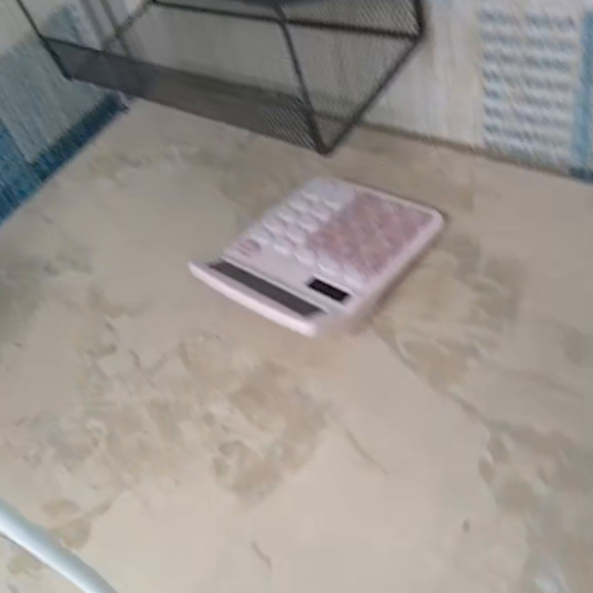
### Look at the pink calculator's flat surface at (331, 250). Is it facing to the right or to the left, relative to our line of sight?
To the left.

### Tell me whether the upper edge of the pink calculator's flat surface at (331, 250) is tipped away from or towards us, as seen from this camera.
Away from us.

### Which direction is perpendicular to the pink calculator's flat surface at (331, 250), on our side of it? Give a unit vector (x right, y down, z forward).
x=-0.16, y=-0.74, z=-0.66

